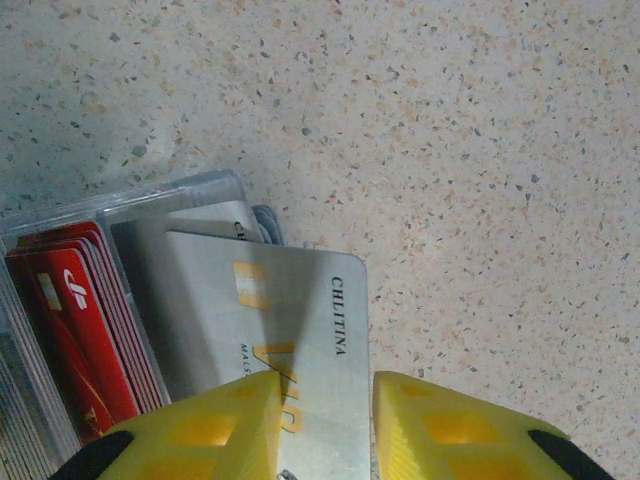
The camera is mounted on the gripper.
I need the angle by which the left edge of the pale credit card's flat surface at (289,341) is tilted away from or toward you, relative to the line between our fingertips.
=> 29 deg away from me.
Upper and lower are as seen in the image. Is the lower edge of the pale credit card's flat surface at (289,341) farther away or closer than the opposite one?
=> Farther away.
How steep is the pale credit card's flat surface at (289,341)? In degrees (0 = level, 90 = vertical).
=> 44 deg.
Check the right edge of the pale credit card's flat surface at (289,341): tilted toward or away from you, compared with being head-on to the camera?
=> Toward me.
